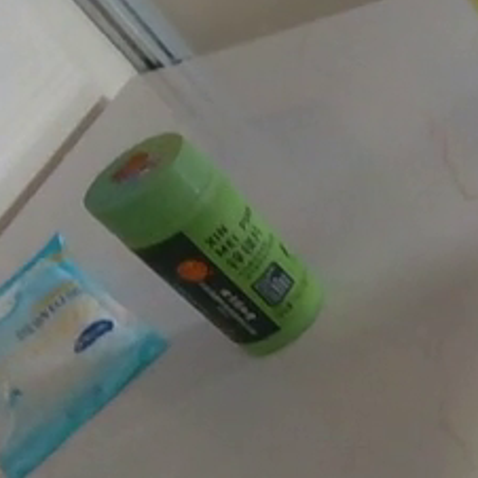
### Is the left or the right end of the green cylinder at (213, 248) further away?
right

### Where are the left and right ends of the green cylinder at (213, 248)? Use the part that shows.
(118, 157) and (301, 332)

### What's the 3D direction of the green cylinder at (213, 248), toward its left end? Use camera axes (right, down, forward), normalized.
(-0.61, -0.66, -0.44)

